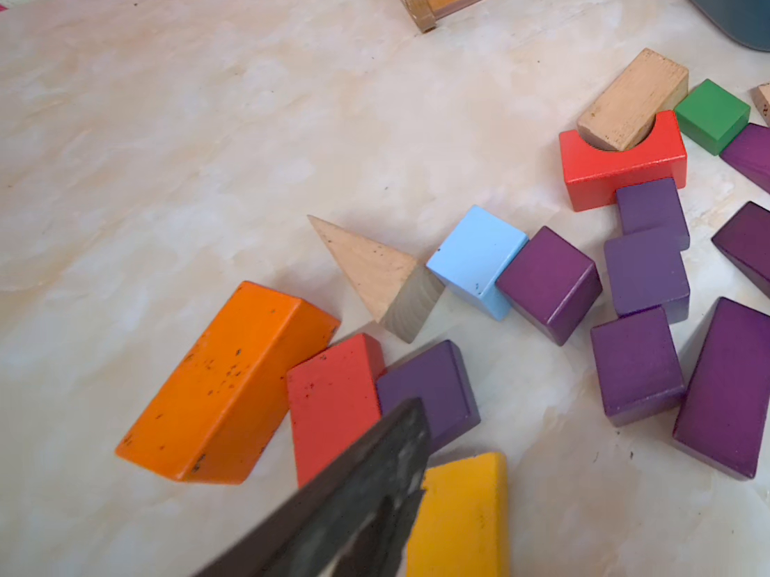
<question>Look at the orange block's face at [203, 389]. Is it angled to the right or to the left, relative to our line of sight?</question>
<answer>To the left.</answer>
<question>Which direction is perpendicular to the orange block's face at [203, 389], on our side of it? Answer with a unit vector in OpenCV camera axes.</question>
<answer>(-0.43, -0.36, -0.83)</answer>
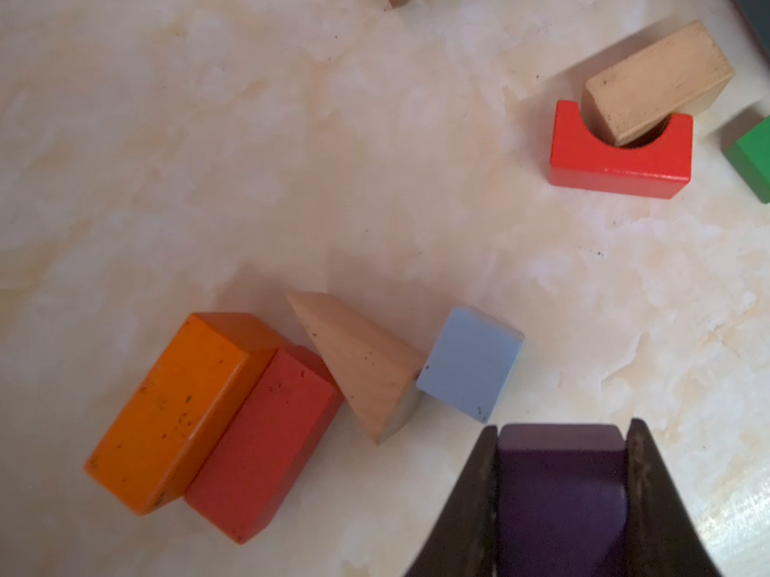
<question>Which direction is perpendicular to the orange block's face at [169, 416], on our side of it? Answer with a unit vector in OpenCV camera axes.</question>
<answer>(-0.41, -0.07, -0.91)</answer>
